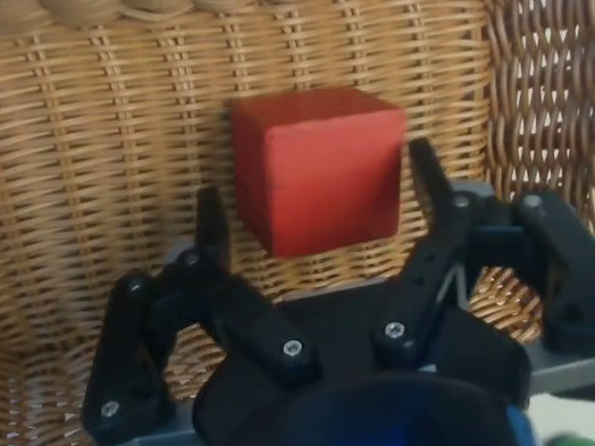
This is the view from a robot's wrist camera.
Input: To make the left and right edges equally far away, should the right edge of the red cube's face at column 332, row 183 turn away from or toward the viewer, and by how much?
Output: Turn it 23 degrees toward the viewer
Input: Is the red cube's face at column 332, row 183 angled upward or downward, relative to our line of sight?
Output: Downward
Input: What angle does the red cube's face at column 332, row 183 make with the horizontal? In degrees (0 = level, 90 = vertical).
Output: 2 degrees
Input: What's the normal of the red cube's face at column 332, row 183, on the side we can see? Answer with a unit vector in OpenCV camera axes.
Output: [0.32, 0.38, -0.86]
